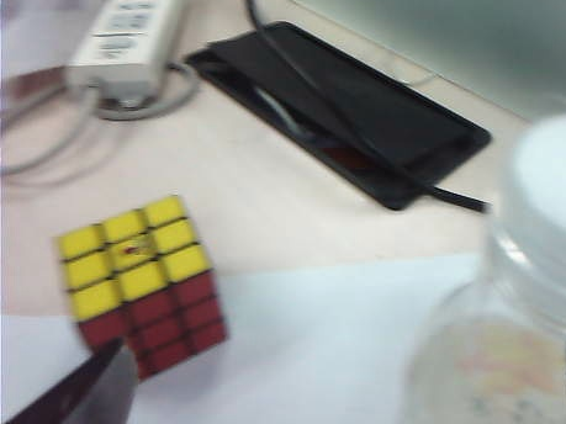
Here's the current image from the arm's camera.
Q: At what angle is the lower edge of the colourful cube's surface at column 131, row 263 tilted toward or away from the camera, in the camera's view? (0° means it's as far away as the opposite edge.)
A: 42 deg toward
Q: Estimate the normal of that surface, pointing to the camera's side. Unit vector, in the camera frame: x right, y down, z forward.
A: [-0.11, -0.69, -0.71]
